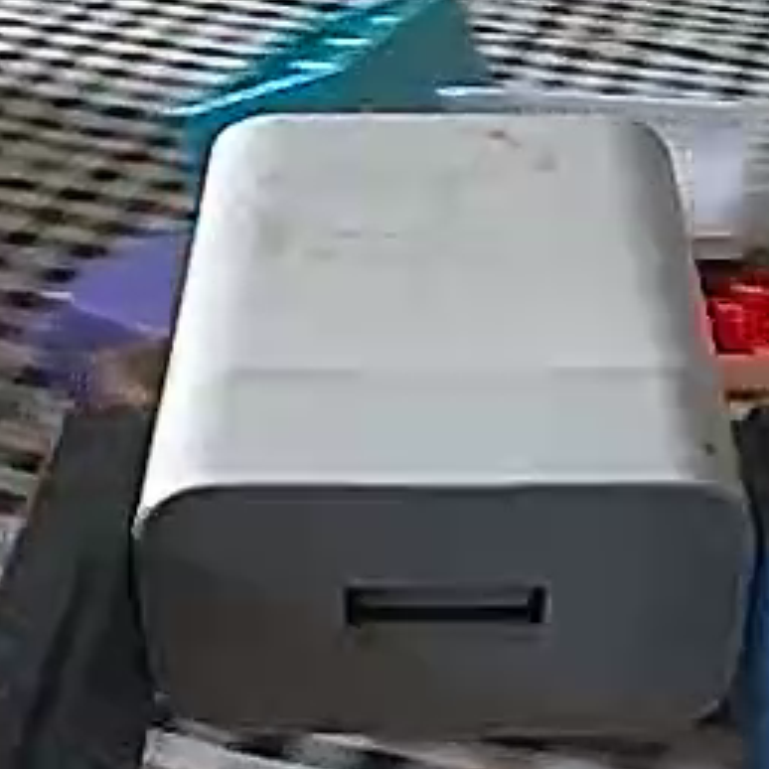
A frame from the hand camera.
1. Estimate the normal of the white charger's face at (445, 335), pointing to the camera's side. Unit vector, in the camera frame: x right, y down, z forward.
x=-0.01, y=-0.77, z=-0.63
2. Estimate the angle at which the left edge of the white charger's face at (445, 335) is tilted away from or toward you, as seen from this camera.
1 degree toward
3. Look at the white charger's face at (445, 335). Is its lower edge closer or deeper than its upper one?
closer
